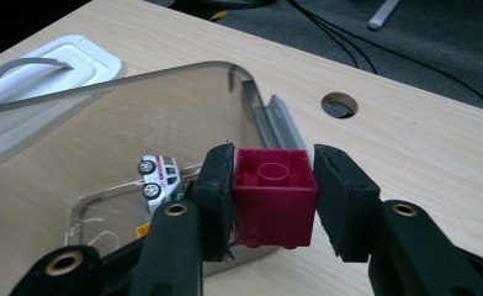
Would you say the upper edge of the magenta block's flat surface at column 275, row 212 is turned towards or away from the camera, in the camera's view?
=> towards
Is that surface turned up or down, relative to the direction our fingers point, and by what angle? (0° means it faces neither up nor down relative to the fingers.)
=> 5 deg down
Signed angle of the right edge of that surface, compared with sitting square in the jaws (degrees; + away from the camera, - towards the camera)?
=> -1
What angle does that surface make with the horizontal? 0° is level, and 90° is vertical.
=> 57 deg
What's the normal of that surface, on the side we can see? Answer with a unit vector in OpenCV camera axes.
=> x=-0.05, y=0.39, z=-0.92
